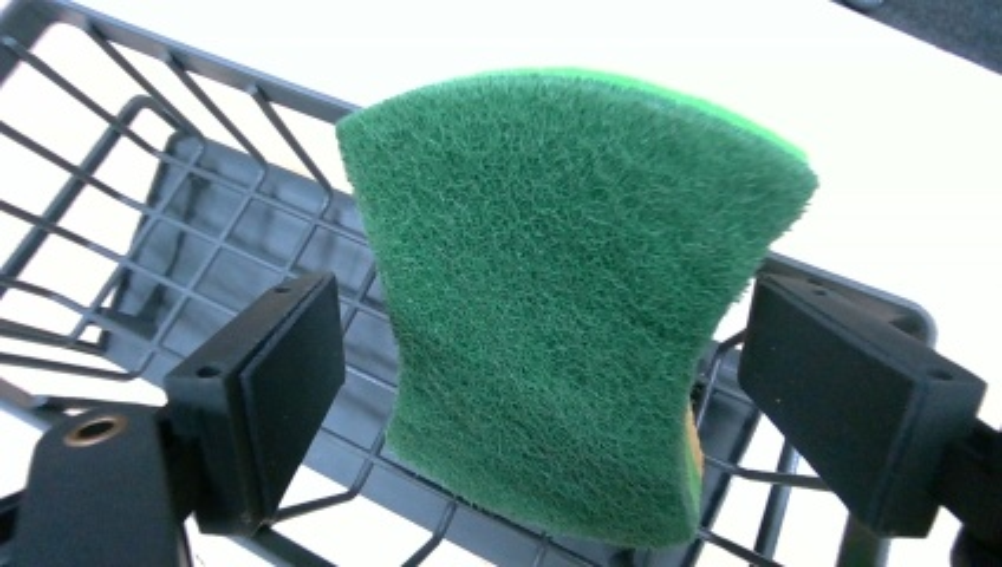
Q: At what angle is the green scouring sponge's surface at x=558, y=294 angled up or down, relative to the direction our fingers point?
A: 9° down.
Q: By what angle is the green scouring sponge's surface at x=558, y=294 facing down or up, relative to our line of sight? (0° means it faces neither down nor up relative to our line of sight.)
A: 27° down.
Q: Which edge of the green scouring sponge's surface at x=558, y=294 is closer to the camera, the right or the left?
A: Right.
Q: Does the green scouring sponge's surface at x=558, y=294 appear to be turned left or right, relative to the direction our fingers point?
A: Left.
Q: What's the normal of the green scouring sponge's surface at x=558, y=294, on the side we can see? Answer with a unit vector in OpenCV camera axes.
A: x=-0.29, y=0.43, z=-0.86
